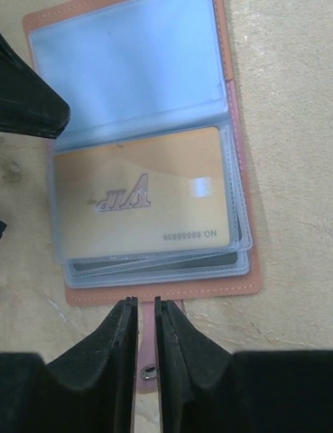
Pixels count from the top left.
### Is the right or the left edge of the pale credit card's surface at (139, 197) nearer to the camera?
right

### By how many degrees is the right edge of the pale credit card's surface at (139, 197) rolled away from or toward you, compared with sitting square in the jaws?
18 degrees toward

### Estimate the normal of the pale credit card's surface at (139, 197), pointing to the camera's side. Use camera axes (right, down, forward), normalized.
(-0.28, 0.01, -0.96)

